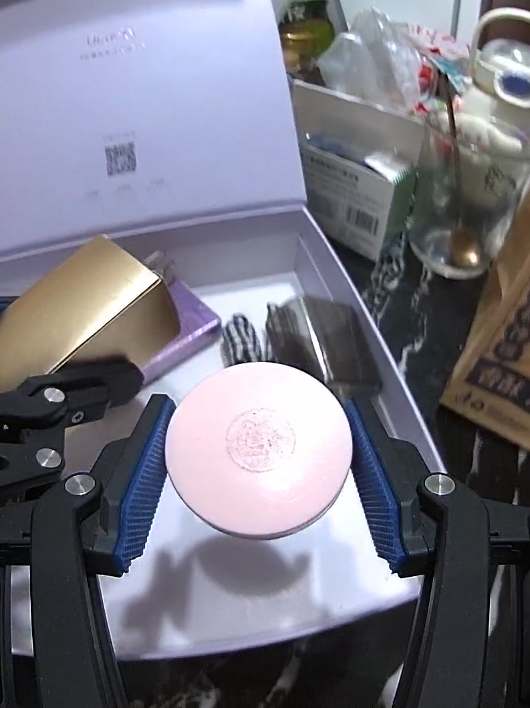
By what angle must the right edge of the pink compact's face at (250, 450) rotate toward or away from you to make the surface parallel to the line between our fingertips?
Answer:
Turn it away from me by 2°
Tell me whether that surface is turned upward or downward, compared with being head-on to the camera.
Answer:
Upward
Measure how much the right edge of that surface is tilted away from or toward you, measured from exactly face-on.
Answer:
Toward me by 3°
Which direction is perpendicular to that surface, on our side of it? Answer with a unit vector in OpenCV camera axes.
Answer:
[-0.03, -0.50, -0.87]
